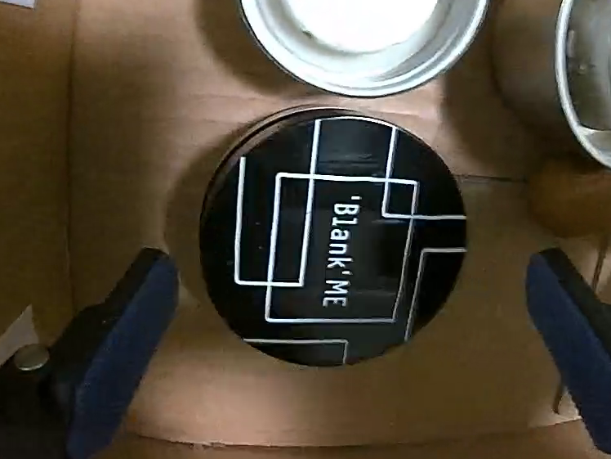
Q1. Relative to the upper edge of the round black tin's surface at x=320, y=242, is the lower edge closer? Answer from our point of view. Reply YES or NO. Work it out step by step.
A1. Normal (right, down, forward): x=0.09, y=0.37, z=-0.93
Result: NO

